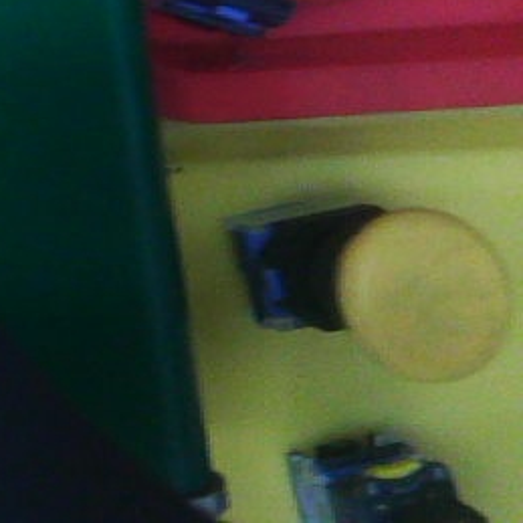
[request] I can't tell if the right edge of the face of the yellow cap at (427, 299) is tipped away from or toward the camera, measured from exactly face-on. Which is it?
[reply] Away from the camera
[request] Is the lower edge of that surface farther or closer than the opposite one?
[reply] Farther
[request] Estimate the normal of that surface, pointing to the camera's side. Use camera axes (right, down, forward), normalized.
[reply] [0.37, 0.13, -0.92]
